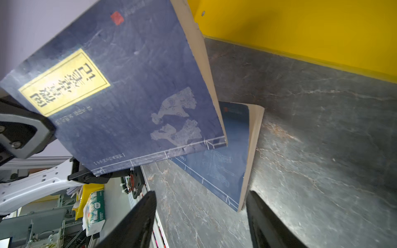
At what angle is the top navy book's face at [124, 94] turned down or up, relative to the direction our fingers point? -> Down by 5°
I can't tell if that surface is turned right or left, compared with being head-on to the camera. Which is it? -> Left
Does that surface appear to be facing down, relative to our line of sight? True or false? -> True
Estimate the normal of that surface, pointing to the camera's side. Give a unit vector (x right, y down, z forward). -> x=-0.19, y=0.54, z=-0.82
